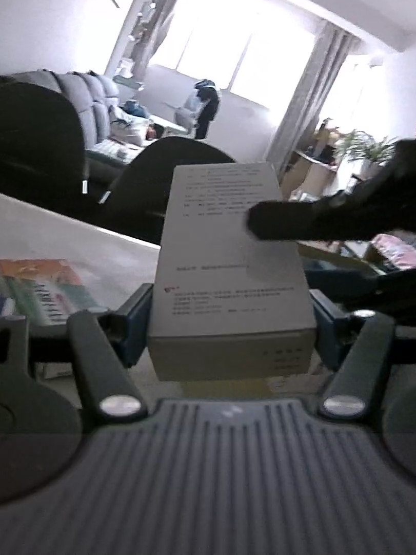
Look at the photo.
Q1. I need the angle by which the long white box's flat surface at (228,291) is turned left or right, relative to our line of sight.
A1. 4 degrees left

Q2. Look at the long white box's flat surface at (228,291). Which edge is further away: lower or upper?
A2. Upper

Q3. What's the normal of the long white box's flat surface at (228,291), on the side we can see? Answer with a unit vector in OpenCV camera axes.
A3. x=-0.09, y=-0.68, z=-0.73

